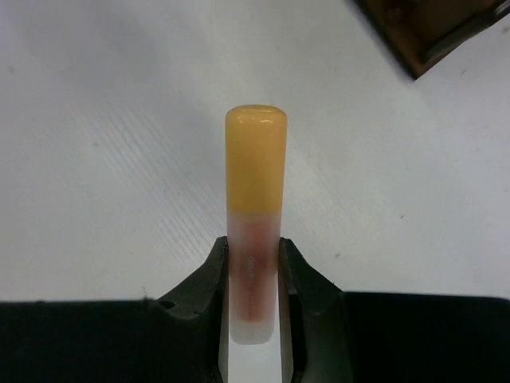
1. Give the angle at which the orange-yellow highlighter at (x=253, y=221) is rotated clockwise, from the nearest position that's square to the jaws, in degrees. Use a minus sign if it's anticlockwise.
2
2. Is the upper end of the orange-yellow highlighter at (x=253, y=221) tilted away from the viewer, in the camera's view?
No.
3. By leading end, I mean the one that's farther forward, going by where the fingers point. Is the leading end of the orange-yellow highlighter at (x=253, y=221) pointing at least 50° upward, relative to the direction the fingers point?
Yes.
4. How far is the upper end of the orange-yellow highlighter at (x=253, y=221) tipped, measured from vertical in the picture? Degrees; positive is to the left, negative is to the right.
-1
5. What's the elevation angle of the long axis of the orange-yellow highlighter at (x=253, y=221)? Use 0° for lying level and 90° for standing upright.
15°.
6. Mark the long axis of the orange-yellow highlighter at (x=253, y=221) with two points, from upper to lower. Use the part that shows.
(x=255, y=105) and (x=250, y=343)
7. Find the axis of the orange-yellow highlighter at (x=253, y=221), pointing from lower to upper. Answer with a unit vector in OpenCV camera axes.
(0.02, -0.94, -0.34)
